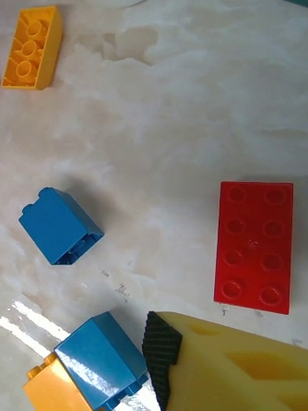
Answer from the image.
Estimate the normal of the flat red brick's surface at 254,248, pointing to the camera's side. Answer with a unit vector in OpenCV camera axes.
x=-0.18, y=-0.15, z=-0.97
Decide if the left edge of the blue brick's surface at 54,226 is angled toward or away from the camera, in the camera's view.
Away from the camera.
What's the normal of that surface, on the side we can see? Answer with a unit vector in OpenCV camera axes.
x=-0.17, y=-0.14, z=-0.98
